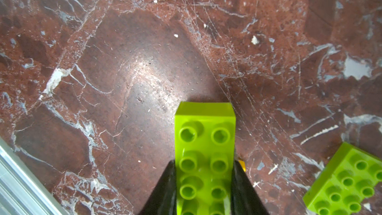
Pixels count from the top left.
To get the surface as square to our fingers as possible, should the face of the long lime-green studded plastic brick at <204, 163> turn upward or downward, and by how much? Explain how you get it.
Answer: Normal (right, down, forward): [-0.11, 0.35, -0.93]
Fingers: [0.08, -0.60, 0.80]
Result: Turn it 16° down.
